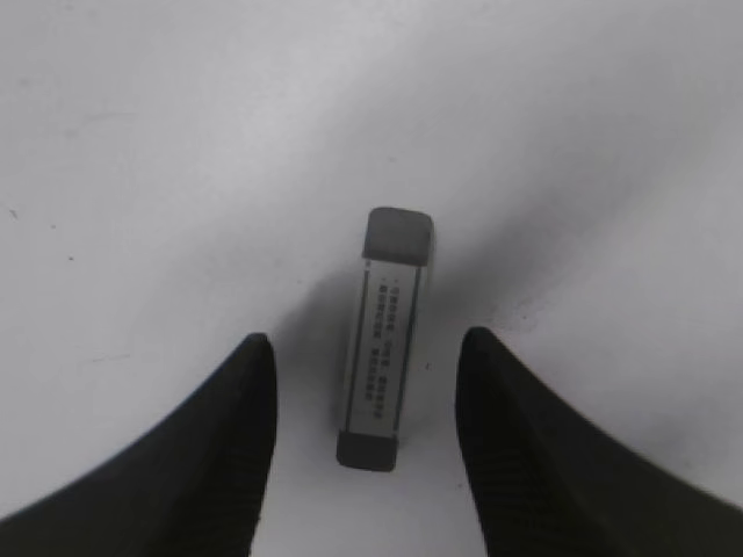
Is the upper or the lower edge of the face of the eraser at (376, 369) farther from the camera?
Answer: The lower edge
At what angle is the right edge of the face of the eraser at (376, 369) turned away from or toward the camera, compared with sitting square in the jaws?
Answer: Toward the camera by 8 degrees
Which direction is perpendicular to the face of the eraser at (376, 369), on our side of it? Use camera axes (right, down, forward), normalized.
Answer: [-0.12, 0.27, -0.96]
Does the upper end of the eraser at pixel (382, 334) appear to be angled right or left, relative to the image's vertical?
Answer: Right
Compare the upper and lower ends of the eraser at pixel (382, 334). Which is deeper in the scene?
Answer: The lower end
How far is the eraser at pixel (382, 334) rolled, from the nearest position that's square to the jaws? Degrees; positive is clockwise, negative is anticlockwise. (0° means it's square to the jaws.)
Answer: 10
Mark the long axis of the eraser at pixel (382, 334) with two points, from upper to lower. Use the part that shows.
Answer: (405, 210) and (358, 468)
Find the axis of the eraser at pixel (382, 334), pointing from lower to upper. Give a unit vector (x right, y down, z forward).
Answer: [0.17, -0.95, -0.26]
